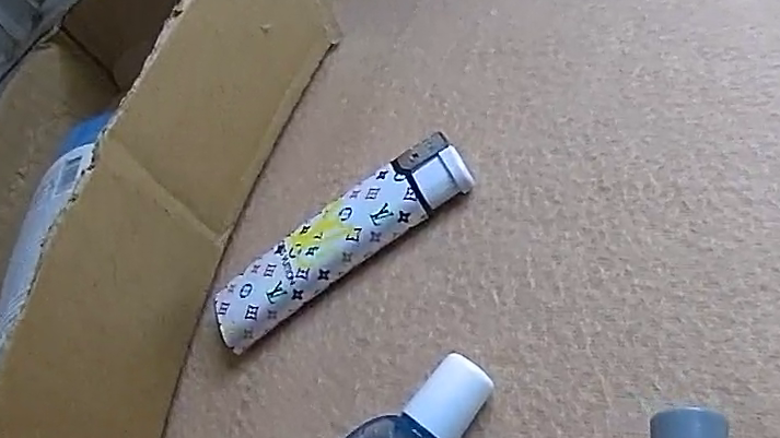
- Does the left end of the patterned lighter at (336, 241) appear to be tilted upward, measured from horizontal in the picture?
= No.
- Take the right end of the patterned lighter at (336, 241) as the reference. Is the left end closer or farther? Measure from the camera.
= Farther.
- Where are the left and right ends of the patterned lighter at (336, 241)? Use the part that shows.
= (217, 335) and (462, 156)
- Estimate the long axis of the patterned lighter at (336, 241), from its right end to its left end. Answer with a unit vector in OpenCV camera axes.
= (-0.83, 0.54, 0.12)
